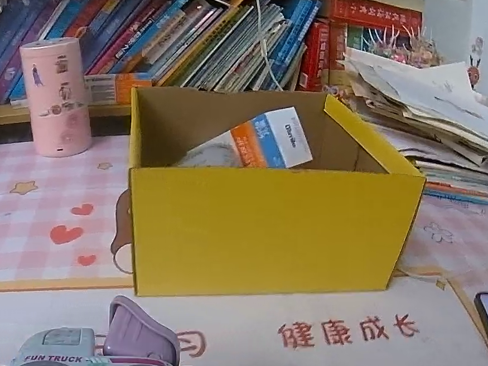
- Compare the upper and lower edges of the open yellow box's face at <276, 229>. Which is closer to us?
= The upper edge
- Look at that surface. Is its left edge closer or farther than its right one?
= Closer
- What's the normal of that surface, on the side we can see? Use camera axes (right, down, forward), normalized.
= (0.21, 0.48, -0.85)
